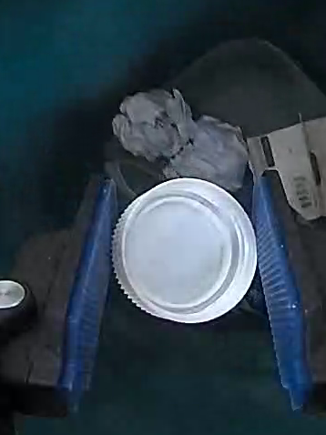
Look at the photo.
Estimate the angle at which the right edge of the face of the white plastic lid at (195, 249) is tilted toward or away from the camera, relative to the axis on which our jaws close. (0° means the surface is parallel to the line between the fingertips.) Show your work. Normal (right, down, forward): x=-0.03, y=-0.02, z=-1.00
Line between the fingertips: x=1.00, y=0.01, z=-0.03
Result: 0°
